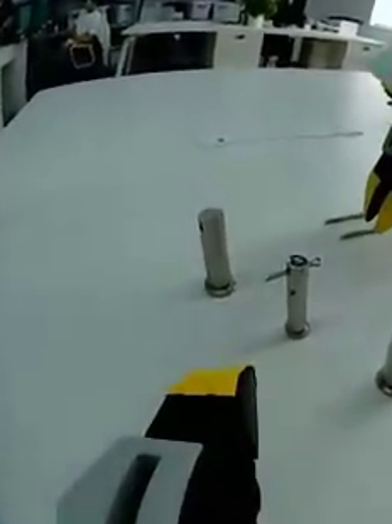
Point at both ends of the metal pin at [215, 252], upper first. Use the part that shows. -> [210, 208] and [222, 296]
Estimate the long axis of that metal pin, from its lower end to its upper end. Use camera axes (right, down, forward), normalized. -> [-0.14, -0.78, -0.61]
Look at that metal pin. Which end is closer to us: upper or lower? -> the upper end
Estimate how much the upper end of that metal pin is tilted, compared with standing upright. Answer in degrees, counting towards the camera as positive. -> -1
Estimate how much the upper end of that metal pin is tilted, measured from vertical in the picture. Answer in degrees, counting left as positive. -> 8
